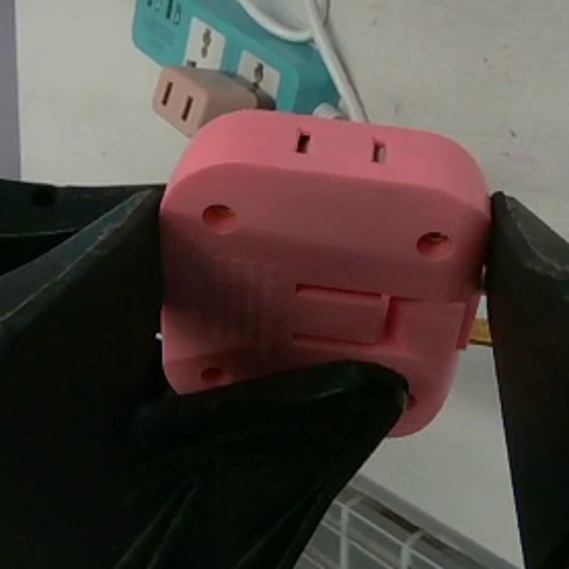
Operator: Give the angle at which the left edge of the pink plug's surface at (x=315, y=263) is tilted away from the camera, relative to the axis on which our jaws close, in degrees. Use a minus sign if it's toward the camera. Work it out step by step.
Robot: Normal (right, down, forward): [-0.11, 0.68, -0.72]
Line between the fingertips: [1.00, 0.02, -0.09]
Result: 2
